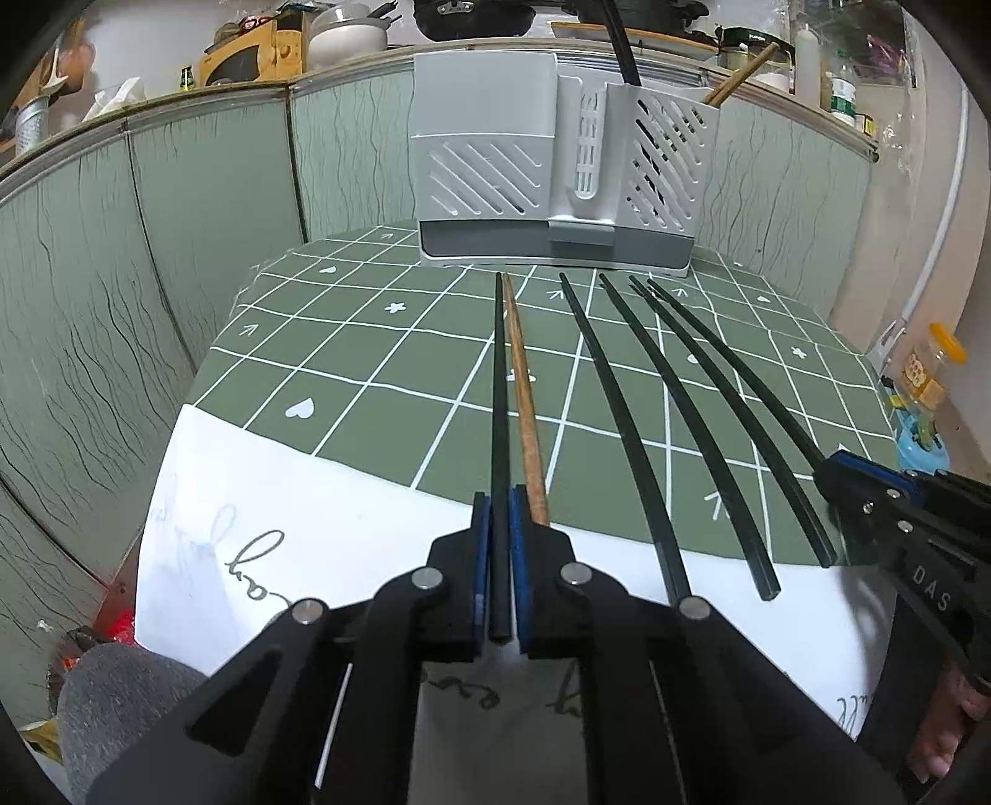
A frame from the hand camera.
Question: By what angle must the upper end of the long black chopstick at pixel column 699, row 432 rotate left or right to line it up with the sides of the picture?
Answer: Turn it 28 degrees right.

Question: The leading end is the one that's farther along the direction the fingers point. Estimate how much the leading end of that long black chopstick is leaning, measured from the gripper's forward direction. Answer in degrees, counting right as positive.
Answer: -5

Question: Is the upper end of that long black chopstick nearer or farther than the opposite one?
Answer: Farther.

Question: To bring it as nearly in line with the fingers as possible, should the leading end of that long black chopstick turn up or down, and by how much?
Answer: Turn it 30 degrees down.

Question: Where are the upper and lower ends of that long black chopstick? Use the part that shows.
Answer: column 601, row 276 and column 772, row 599

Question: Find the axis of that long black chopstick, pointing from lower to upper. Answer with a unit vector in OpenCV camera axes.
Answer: (-0.08, -0.69, 0.72)

